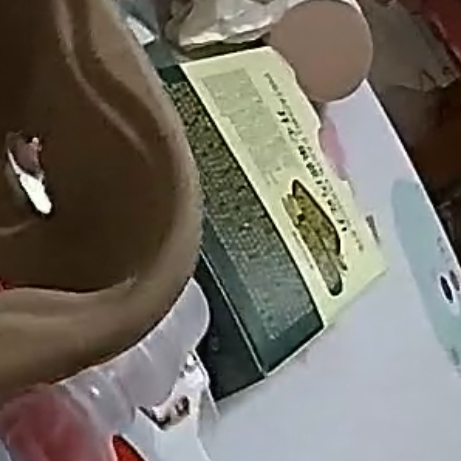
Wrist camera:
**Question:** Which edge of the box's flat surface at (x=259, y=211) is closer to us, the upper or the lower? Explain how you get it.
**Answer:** Normal (right, down, forward): (0.74, -0.44, -0.51)
Result: lower

